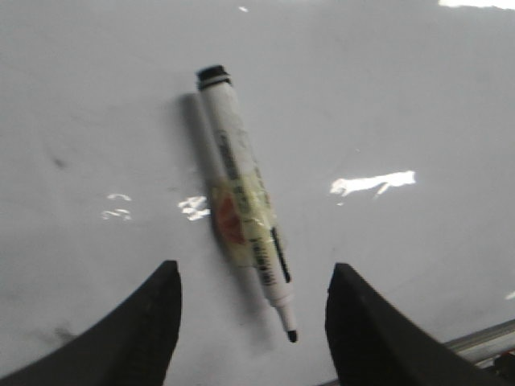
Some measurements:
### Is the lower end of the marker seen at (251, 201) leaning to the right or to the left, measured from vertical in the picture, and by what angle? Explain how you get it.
Ends: lower (293, 342); upper (210, 67)
Result: right by 17 degrees

